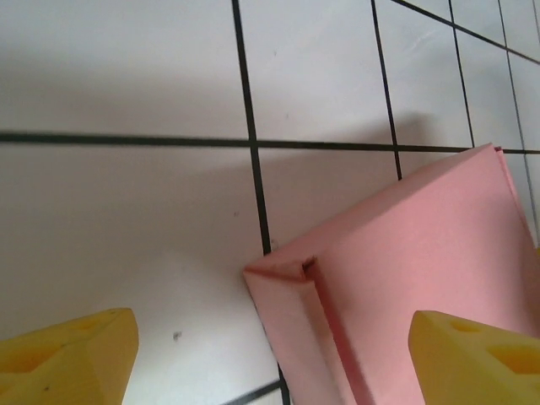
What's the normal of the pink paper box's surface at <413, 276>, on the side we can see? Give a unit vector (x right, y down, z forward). x=0.54, y=-0.15, z=-0.83
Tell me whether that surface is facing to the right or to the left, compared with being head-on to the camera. Right
